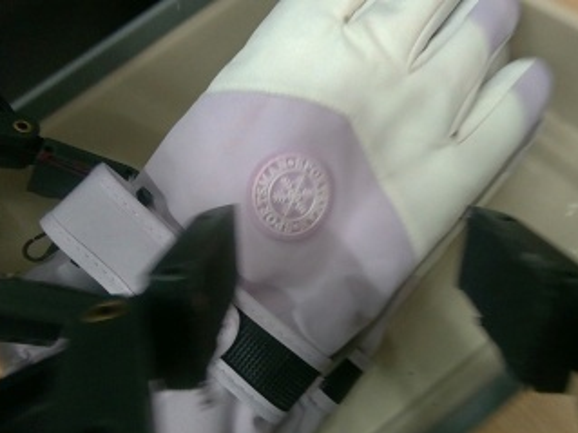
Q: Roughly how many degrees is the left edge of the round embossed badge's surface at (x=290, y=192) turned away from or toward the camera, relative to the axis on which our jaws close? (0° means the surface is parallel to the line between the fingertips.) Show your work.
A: Normal (right, down, forward): x=0.05, y=-0.10, z=-0.99
Line between the fingertips: x=1.00, y=0.01, z=-0.05
Result: toward by 5°
